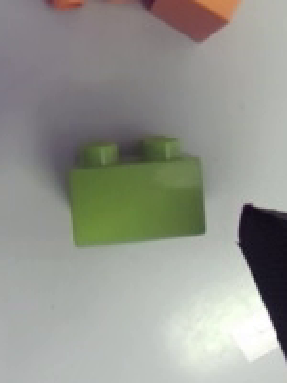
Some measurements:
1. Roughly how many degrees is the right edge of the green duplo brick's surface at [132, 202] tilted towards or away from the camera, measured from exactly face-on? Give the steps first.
Normal (right, down, forward): [0.12, 0.16, -0.98]
Result: away by 5 degrees
